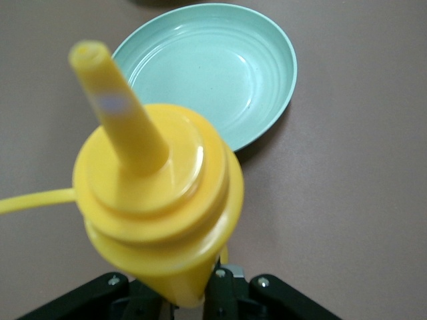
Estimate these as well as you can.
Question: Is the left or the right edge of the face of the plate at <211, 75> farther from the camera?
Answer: left

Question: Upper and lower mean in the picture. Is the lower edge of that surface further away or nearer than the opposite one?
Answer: nearer

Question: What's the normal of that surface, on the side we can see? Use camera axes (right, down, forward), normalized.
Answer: [-0.15, -0.39, -0.91]

